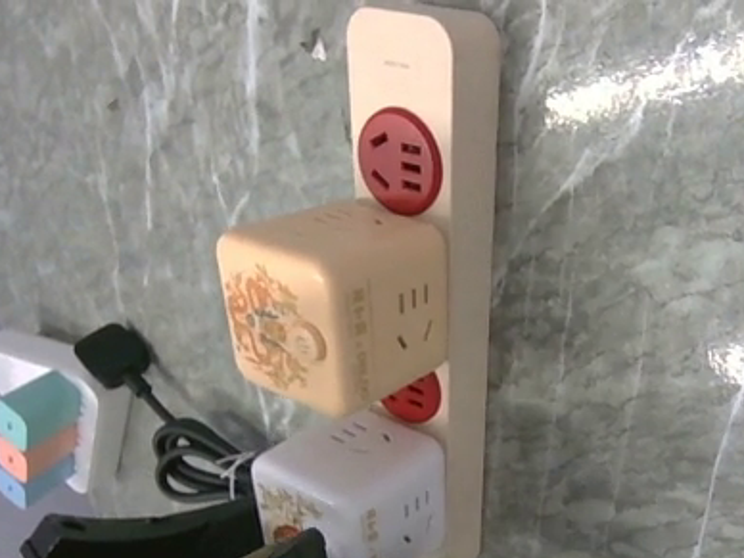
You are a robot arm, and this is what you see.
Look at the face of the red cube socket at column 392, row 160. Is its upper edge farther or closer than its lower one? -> closer
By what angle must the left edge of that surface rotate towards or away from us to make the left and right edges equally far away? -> turn it 42° towards us
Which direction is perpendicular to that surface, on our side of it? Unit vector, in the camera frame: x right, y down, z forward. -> (-0.68, 0.27, -0.68)
